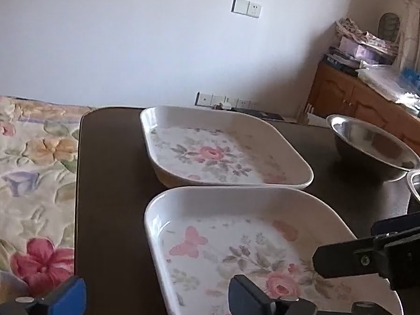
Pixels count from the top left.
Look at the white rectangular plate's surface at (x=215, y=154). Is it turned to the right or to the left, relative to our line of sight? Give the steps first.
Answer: Normal (right, down, forward): (0.23, -0.84, -0.49)
Result: Right.
